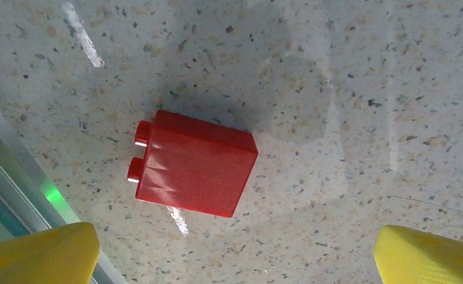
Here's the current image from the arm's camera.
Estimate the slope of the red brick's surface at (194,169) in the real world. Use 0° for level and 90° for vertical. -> 1 degree
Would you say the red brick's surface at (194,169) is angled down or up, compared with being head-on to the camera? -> Down
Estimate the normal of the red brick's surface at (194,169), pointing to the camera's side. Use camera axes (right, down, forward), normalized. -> (0.08, 0.45, -0.89)
